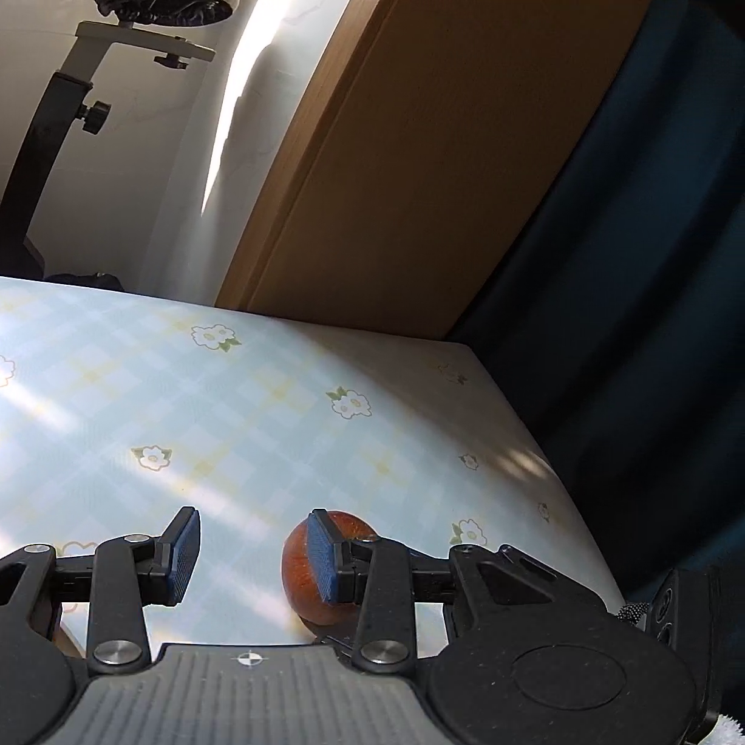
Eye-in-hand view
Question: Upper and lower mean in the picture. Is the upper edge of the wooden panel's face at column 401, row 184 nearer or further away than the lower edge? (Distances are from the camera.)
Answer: Nearer

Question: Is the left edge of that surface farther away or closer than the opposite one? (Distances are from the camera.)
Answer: Closer

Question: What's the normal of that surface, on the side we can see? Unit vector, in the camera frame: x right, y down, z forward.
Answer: (0.39, 0.71, -0.58)

